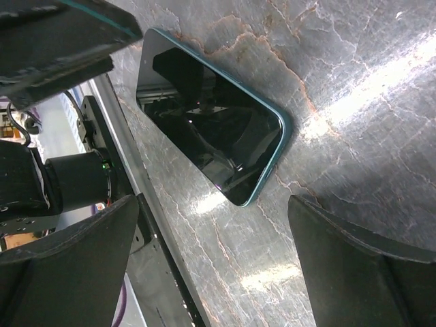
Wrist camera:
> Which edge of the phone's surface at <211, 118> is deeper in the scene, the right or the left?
left
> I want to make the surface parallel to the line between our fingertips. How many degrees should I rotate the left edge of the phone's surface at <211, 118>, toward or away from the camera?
turn it toward the camera by 46 degrees
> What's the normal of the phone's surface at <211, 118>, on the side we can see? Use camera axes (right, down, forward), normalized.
[-0.71, 0.21, -0.67]
